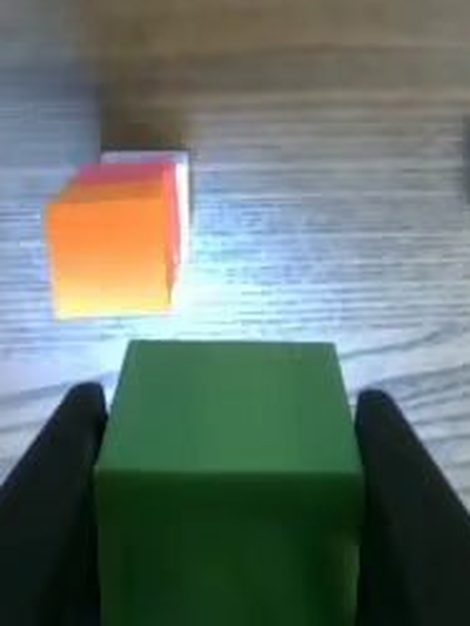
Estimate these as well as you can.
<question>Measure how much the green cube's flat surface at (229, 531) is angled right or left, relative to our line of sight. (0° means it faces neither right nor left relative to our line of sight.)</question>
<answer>Right by 1 deg</answer>
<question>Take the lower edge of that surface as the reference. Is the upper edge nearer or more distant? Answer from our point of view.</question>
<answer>Nearer</answer>
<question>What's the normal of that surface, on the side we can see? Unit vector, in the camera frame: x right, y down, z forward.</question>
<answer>[0.02, 0.35, -0.94]</answer>
